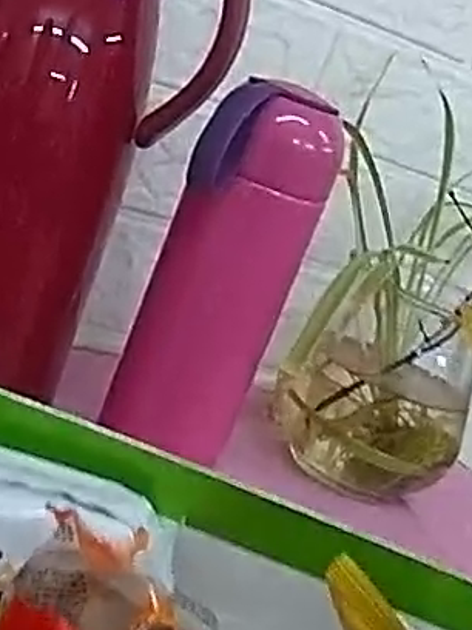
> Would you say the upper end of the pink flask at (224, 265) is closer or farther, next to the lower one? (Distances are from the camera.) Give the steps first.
Ends: upper (290, 83); lower (157, 448)
Axis, lower to upper (right, down, forward): x=0.34, y=-0.90, z=-0.27
Result: Closer.
